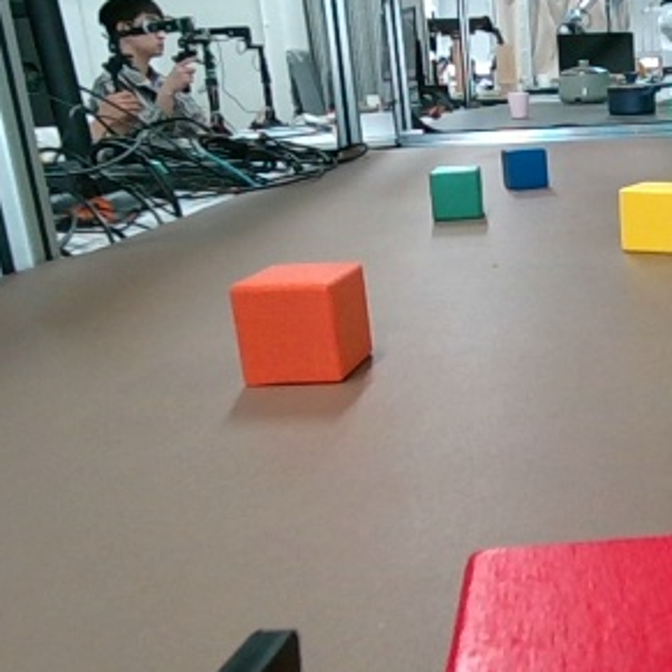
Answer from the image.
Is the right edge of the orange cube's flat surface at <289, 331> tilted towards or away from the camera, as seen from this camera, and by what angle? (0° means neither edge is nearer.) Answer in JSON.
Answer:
{"direction": "towards", "degrees": 22}
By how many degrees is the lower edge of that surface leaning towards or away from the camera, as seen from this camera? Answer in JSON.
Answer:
{"direction": "away", "degrees": 17}
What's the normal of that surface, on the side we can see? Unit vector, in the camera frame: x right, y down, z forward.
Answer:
(-0.31, 0.27, -0.91)
